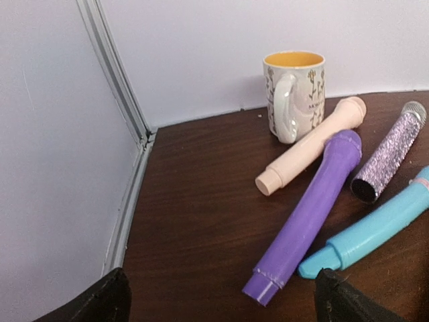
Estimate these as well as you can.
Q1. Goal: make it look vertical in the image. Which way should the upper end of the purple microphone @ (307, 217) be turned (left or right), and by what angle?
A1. turn it 31 degrees left

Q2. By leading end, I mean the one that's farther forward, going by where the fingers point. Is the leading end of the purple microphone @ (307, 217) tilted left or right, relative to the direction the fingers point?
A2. right

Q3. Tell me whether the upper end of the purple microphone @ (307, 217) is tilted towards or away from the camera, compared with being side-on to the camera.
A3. away

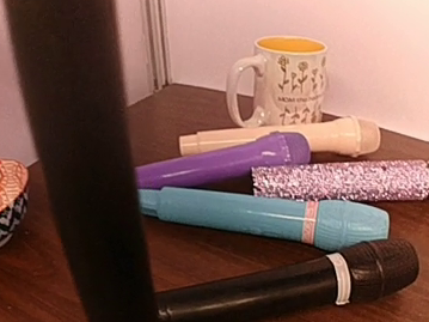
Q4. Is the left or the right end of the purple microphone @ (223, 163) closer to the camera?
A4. left

